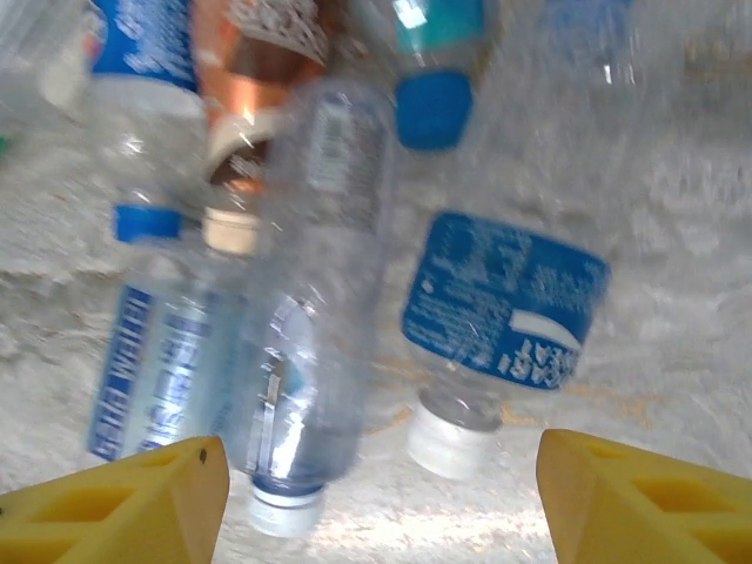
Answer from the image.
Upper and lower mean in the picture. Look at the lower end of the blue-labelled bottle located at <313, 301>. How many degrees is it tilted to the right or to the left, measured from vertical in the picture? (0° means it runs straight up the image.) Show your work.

Ends: lower <283, 536>; upper <342, 79>
Result: left by 7°

